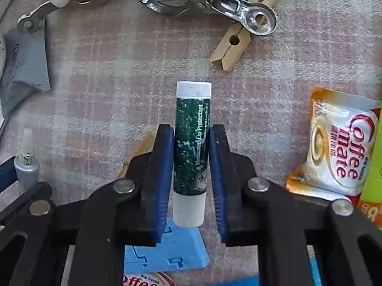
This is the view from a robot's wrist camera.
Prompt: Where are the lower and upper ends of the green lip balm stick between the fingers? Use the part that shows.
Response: 188,227 and 192,81

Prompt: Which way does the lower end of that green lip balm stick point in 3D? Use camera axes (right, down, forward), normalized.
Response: [-0.03, 0.96, 0.26]

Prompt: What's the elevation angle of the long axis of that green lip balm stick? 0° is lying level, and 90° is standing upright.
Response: 7 degrees.

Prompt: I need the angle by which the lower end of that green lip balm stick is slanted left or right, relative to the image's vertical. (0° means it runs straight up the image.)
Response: Left by 2 degrees.

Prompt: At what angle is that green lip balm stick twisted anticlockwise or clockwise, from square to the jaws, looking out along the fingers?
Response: Clockwise by 2 degrees.

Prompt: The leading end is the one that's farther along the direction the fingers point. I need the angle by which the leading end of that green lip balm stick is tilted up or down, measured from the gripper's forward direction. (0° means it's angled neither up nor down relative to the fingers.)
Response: Up by 73 degrees.

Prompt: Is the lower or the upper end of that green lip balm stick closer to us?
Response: The upper end.

